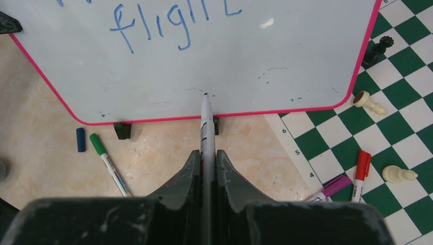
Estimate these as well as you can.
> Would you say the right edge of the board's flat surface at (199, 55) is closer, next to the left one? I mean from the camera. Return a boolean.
true
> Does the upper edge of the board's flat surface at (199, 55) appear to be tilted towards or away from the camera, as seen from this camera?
towards the camera
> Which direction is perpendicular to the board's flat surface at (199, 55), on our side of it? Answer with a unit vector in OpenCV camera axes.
x=-0.11, y=0.60, z=-0.79
